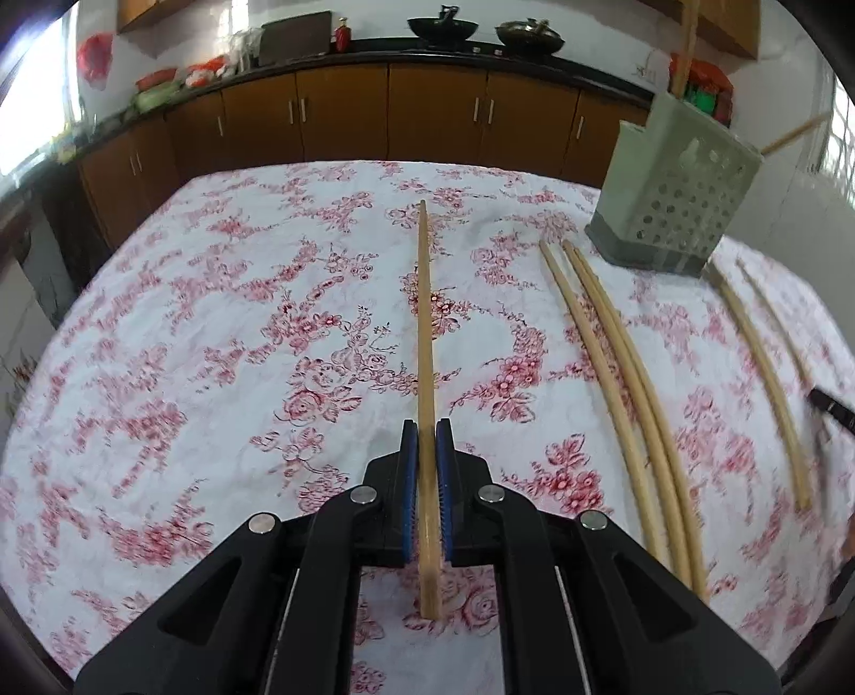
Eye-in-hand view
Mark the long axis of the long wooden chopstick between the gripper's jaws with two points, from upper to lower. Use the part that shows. (x=422, y=200) and (x=431, y=619)
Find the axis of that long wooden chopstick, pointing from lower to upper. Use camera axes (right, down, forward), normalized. (-0.02, -0.78, 0.63)
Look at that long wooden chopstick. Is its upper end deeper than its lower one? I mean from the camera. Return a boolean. true
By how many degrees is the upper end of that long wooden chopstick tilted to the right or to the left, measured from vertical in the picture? left by 1°
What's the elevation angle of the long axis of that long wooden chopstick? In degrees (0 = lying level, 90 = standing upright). 0°
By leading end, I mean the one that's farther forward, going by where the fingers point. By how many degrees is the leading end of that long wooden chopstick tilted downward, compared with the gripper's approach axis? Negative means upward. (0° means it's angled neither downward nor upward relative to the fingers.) -36
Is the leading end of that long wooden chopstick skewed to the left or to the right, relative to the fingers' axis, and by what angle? left by 1°
